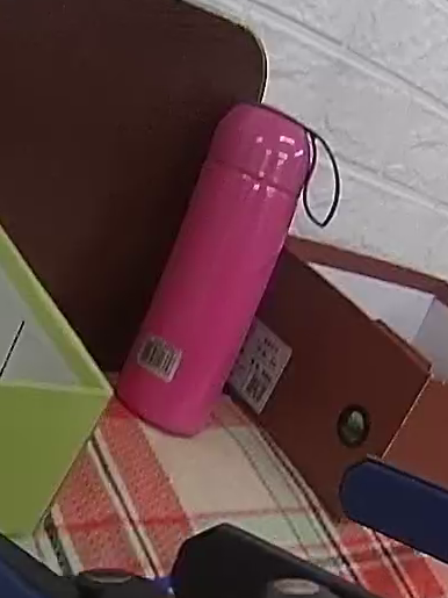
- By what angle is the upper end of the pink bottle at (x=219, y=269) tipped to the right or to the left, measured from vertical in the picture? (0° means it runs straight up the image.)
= 21° to the right
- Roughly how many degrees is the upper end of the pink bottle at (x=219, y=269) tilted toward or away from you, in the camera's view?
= 4° toward me
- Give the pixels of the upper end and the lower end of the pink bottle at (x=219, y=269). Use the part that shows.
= (x=275, y=110) and (x=153, y=424)
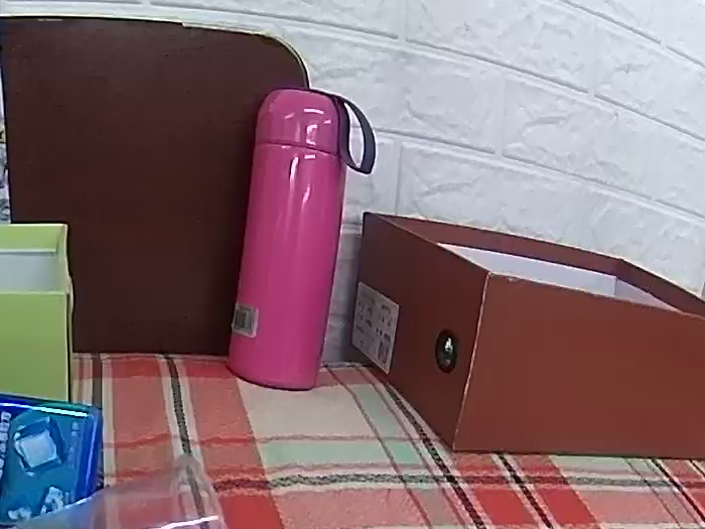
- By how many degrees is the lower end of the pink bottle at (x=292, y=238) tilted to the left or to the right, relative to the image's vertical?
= 7° to the left
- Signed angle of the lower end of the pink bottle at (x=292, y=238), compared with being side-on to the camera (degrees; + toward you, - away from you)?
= 1
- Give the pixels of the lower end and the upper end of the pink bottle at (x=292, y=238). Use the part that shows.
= (x=271, y=388) and (x=306, y=88)
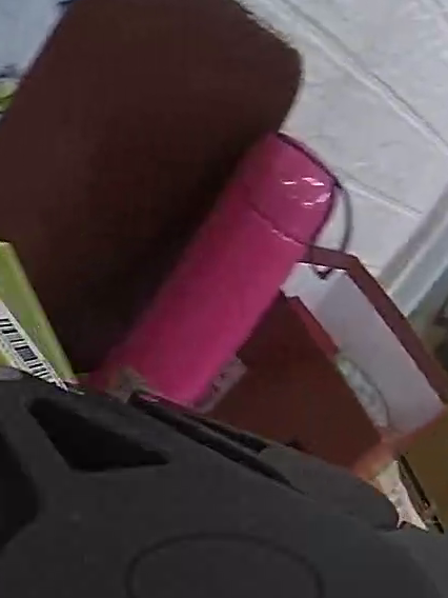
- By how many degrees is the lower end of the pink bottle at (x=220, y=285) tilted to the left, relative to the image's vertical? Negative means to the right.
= 34
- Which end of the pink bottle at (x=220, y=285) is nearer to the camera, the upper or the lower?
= the upper end
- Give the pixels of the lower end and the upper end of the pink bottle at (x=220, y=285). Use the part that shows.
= (x=123, y=414) and (x=304, y=147)
